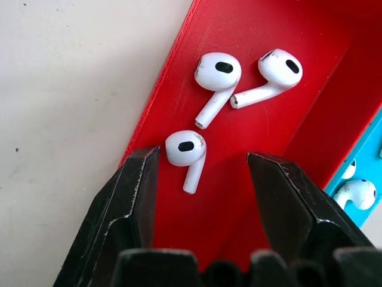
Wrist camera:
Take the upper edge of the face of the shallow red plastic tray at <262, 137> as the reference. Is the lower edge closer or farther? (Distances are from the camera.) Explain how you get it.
Normal (right, down, forward): [0.18, 0.25, -0.95]
Result: Farther.
